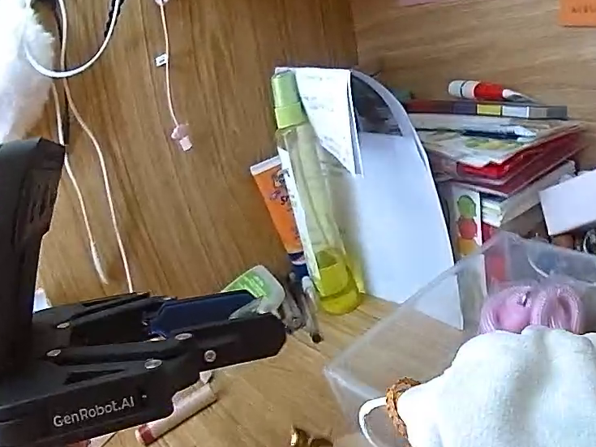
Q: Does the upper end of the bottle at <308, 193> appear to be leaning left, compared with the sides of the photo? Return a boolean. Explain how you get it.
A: Ends: upper <283, 71>; lower <344, 313>
Result: true
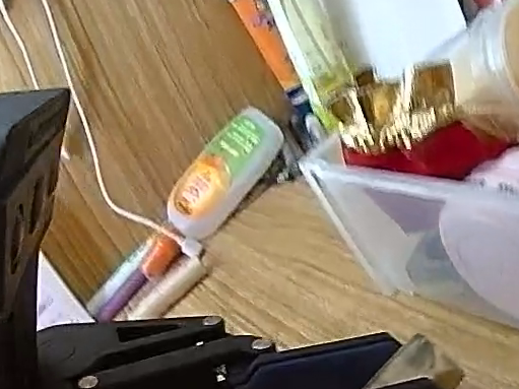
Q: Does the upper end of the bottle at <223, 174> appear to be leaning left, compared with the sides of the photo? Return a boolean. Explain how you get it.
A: Ends: upper <270, 119>; lower <178, 232>
Result: false
